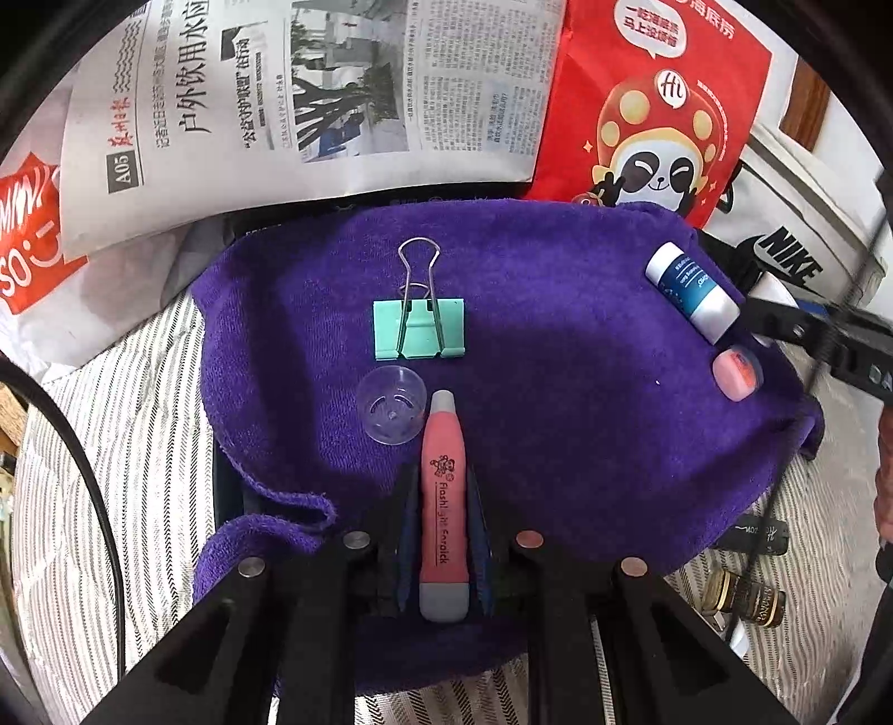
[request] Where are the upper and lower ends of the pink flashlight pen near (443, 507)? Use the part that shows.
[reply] (441, 390) and (446, 622)
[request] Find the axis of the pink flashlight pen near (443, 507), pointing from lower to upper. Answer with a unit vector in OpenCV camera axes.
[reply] x=-0.03, y=-0.79, z=0.61
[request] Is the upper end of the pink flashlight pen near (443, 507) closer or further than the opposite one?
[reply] further
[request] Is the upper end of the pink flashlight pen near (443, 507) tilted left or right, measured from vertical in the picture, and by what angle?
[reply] left by 1°
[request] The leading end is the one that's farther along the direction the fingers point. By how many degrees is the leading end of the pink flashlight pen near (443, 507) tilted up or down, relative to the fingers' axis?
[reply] up by 41°
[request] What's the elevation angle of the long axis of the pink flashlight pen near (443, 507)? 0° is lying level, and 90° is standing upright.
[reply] 1°
